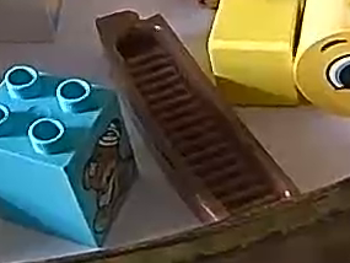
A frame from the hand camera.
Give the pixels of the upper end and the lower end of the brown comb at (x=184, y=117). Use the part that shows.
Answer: (x=120, y=9) and (x=253, y=220)
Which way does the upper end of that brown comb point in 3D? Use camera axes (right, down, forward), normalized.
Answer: (-0.36, -0.66, 0.66)
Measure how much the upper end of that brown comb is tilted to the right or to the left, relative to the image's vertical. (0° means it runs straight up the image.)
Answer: to the left by 32°
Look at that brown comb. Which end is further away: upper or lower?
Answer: the upper end
